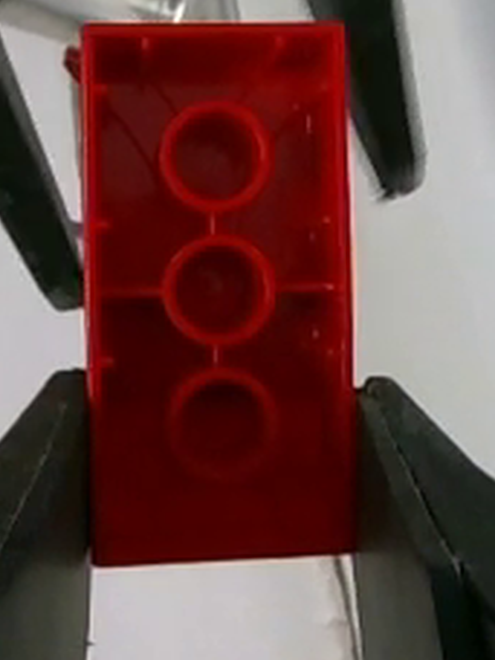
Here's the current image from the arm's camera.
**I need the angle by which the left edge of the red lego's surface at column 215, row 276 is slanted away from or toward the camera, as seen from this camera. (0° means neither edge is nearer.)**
toward the camera by 4 degrees

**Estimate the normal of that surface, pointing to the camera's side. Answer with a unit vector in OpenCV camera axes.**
(0.09, 0.03, -1.00)

